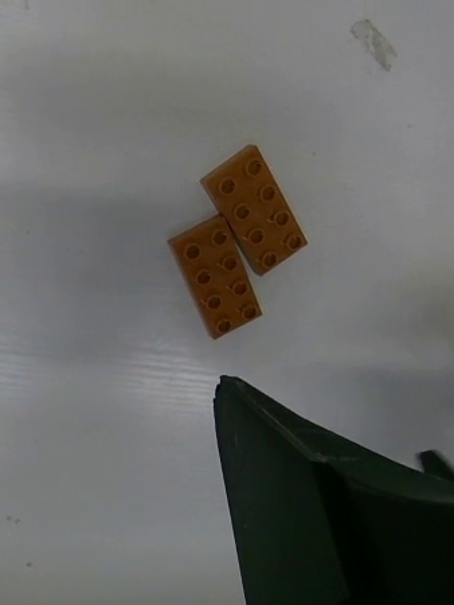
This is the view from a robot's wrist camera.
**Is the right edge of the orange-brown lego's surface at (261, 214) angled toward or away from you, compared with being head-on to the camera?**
Away from me

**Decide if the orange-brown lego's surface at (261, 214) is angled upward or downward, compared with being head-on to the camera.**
Downward

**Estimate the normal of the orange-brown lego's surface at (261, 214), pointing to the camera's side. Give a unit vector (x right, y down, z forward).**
x=0.38, y=0.31, z=-0.87

